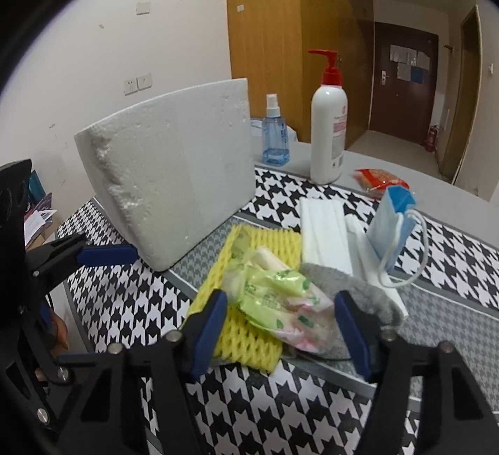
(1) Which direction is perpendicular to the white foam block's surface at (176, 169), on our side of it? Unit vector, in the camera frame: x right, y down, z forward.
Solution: x=0.77, y=0.34, z=-0.54
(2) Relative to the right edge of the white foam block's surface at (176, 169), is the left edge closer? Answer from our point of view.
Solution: yes
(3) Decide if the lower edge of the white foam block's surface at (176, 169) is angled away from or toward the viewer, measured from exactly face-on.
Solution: away from the viewer
